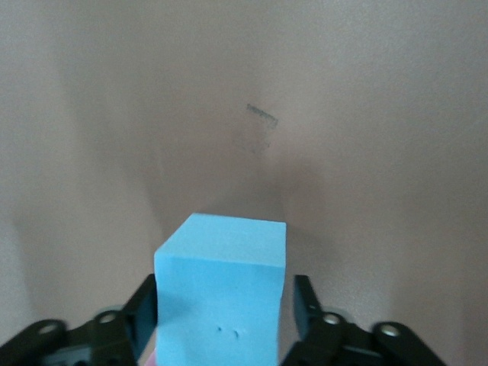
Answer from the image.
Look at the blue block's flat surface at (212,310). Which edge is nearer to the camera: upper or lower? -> Upper.
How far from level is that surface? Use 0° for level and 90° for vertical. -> 5 degrees.
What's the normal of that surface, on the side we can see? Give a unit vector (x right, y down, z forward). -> [-0.04, 0.20, -0.98]
